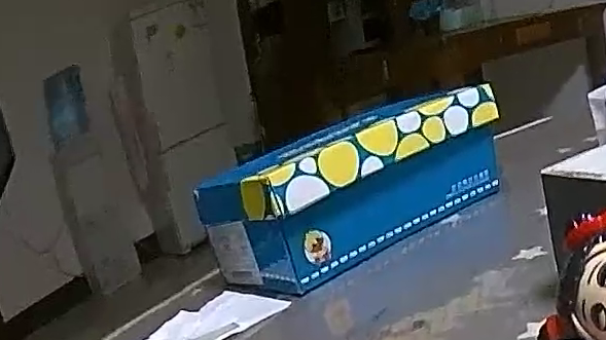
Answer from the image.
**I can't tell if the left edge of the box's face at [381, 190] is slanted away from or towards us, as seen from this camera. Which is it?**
towards us

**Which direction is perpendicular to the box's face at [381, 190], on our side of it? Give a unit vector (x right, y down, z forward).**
(0.50, 0.08, -0.86)

